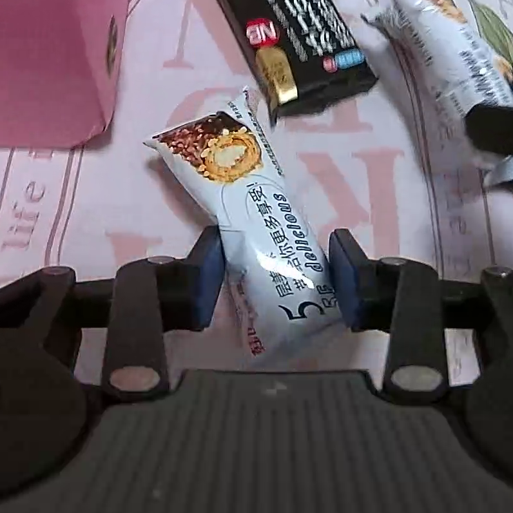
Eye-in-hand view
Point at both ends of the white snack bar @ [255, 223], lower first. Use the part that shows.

[308, 337] and [204, 107]

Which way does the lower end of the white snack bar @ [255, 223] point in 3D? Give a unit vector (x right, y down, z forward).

x=0.39, y=0.90, z=-0.21

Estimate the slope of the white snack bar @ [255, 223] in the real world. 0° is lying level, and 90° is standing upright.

4°

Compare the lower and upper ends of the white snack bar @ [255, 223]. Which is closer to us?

The lower end

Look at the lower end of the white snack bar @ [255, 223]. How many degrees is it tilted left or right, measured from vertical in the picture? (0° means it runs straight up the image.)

24° right

